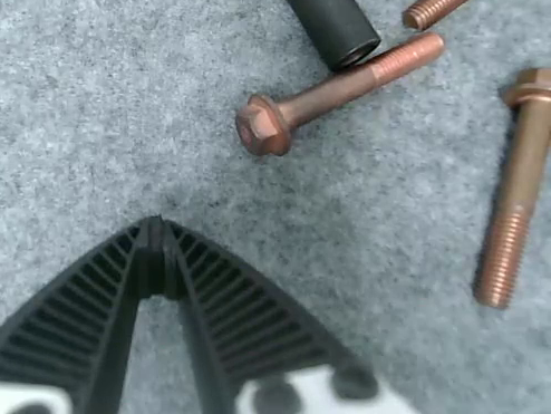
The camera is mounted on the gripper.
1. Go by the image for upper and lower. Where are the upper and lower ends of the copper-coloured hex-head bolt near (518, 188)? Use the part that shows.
(543, 68) and (492, 306)
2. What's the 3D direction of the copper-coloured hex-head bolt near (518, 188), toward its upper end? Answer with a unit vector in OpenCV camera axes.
(0.30, -0.95, 0.13)
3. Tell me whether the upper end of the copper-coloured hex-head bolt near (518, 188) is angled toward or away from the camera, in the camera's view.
away
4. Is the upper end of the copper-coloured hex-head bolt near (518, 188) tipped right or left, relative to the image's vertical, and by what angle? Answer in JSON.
{"direction": "right", "degrees": 12}
